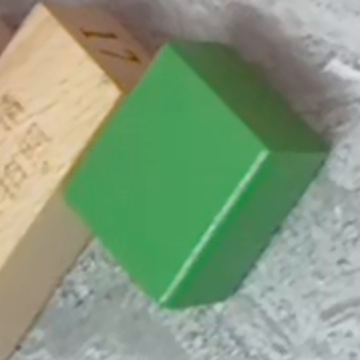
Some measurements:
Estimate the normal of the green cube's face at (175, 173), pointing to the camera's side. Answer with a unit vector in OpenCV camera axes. [-0.68, -0.03, -0.73]
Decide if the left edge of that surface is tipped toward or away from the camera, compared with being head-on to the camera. Away.
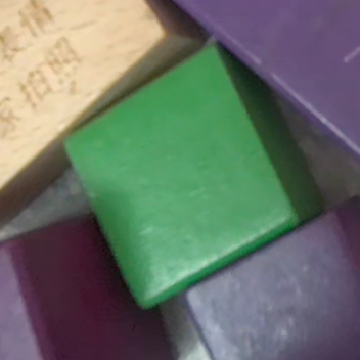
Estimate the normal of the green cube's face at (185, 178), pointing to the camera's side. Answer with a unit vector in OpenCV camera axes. [-0.45, 0.12, -0.88]
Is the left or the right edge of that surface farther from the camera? Left.
